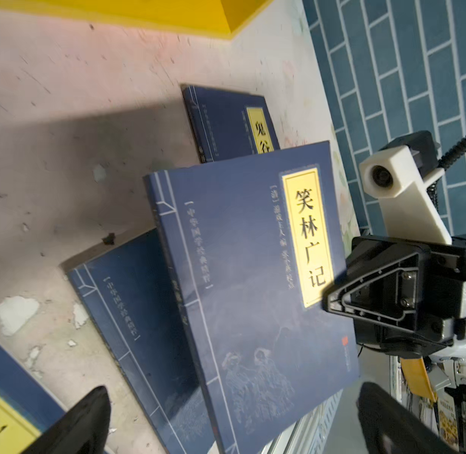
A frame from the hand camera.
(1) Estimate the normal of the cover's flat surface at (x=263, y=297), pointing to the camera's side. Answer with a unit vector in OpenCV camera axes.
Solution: [0.44, 0.01, -0.90]
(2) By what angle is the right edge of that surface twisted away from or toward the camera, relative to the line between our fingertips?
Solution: Away by 26°
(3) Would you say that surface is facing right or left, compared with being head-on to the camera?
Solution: Right
